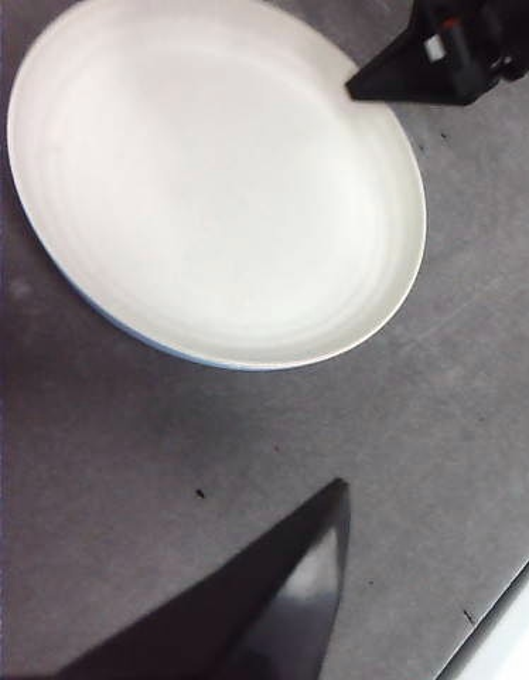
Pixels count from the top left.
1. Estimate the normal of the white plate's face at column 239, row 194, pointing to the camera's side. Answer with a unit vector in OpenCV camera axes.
[0.25, -0.22, -0.94]
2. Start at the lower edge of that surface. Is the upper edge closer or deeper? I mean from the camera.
deeper
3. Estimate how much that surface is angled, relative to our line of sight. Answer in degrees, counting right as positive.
14
